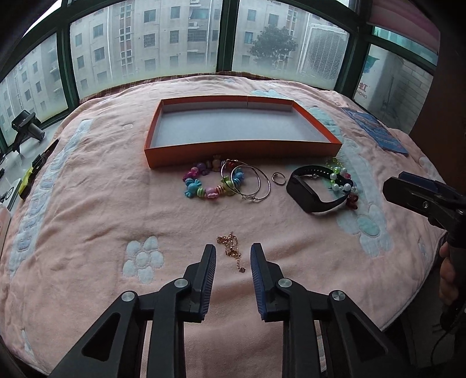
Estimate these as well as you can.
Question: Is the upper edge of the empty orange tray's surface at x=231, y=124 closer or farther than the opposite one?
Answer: Farther

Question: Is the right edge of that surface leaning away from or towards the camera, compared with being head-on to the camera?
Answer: Away from the camera

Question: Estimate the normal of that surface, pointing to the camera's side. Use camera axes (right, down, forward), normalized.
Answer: [0.09, -0.65, -0.75]

